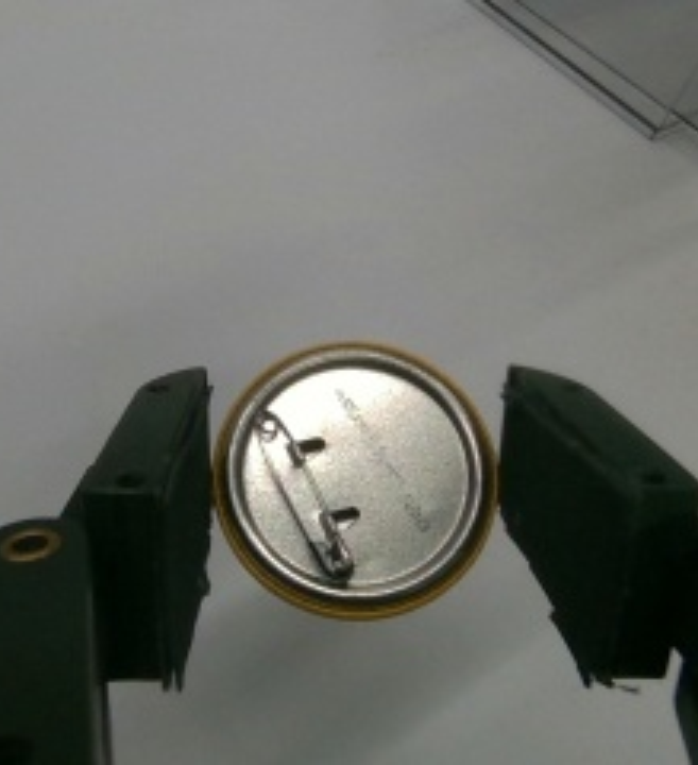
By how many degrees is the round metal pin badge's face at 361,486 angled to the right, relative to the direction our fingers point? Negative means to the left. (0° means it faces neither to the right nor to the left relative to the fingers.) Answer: 1
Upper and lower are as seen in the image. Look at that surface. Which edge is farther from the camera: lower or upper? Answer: upper
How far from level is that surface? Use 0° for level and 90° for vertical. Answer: 13 degrees
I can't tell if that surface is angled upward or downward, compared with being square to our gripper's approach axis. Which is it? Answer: up
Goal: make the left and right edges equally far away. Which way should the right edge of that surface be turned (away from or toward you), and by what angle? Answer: turn it toward me by 7 degrees
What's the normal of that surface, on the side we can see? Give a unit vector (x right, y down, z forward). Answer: (0.11, -0.36, -0.93)
